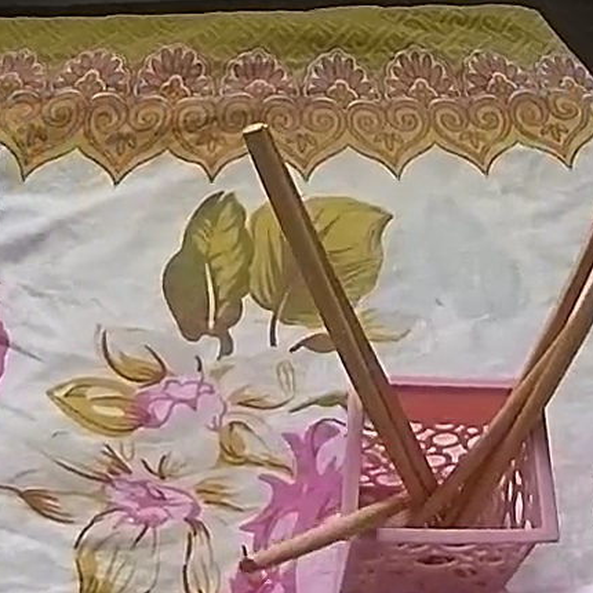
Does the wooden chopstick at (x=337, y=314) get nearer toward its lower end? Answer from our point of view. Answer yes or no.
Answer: No
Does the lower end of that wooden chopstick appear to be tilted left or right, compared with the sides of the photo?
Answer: Right
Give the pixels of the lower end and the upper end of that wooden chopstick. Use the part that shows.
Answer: (x=428, y=499) and (x=251, y=125)
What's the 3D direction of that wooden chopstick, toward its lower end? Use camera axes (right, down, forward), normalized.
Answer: x=0.38, y=0.82, z=0.42
